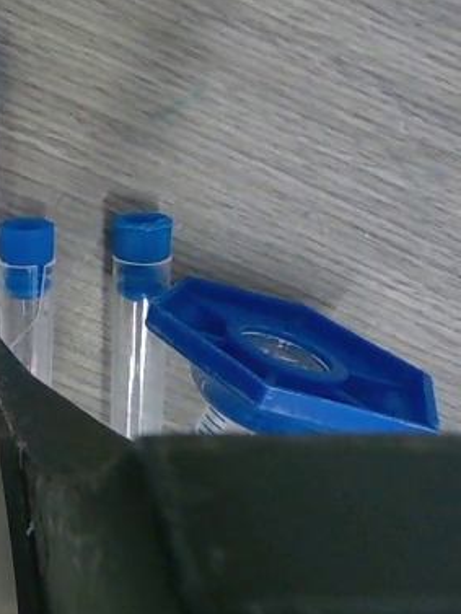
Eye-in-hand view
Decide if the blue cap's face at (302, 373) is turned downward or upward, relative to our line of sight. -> upward
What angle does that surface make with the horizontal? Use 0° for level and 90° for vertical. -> 86 deg
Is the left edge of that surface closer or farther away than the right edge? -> closer
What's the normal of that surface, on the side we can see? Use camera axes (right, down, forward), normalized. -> [0.37, -0.88, -0.30]
